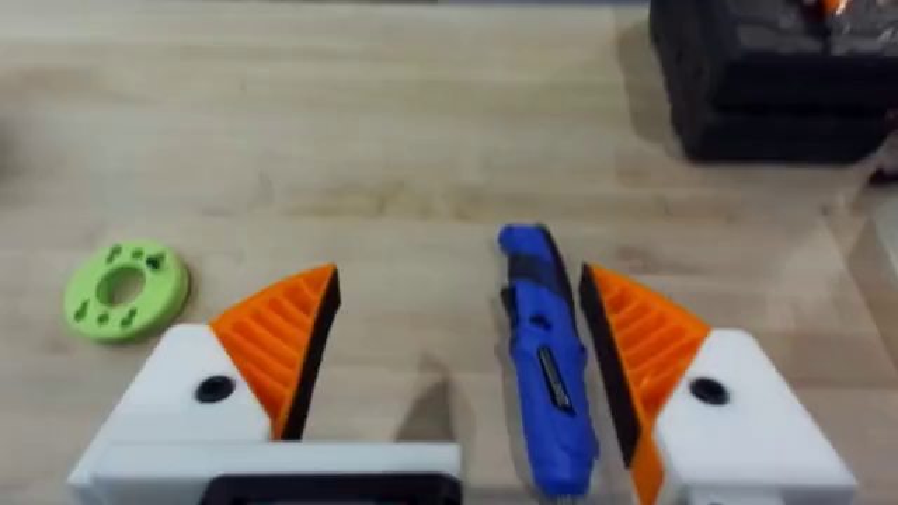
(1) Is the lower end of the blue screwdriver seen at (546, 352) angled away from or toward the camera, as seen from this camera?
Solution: toward
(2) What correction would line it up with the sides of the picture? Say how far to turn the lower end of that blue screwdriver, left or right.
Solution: turn it left by 8 deg
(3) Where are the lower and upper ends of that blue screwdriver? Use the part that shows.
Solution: (566, 499) and (527, 222)
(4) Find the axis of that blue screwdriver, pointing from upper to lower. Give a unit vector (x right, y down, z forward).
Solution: [0.04, 0.86, -0.51]
